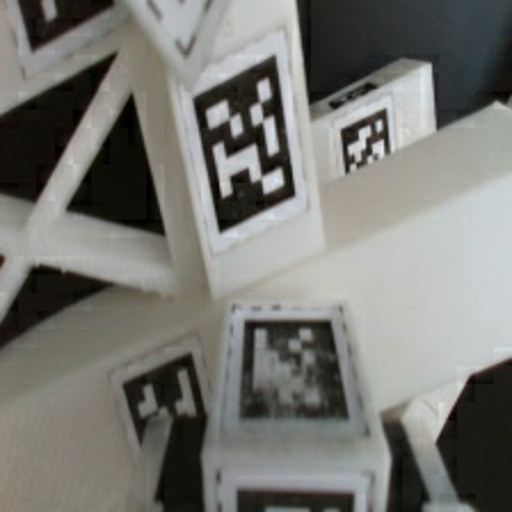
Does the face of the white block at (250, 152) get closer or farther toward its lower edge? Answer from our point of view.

farther

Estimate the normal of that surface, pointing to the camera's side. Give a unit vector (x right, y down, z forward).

x=0.02, y=0.41, z=-0.91

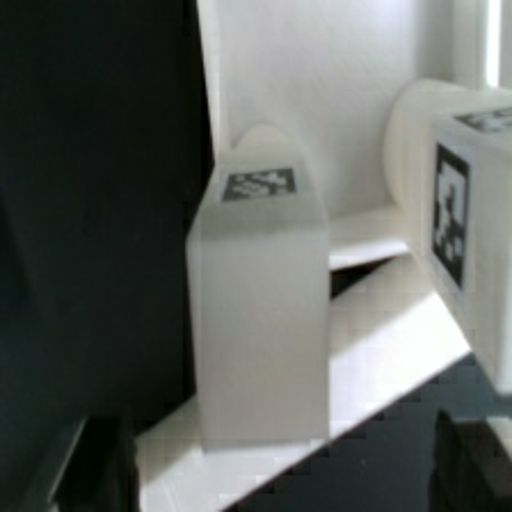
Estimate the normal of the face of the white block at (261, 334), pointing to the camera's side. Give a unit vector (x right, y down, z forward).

x=-0.03, y=0.30, z=-0.95

